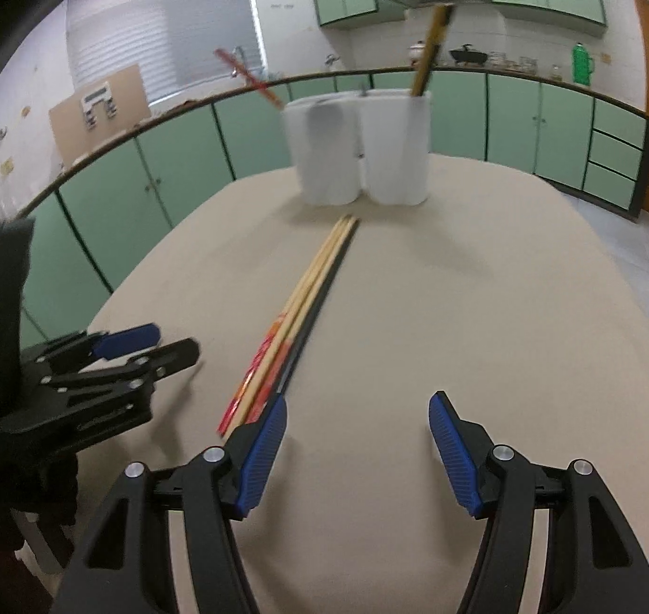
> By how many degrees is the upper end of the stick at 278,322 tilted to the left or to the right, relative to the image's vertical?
31° right
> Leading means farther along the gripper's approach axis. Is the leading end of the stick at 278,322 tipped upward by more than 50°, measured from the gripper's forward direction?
No
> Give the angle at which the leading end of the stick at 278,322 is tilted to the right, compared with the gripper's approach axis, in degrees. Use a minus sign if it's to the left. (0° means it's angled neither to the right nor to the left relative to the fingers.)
17
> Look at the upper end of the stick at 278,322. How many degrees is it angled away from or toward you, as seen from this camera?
43° away
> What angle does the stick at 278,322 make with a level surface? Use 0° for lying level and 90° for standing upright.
2°
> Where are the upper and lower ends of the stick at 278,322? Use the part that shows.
347,215 and 218,433
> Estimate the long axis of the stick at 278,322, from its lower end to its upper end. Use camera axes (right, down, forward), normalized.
(0.33, -0.67, 0.66)
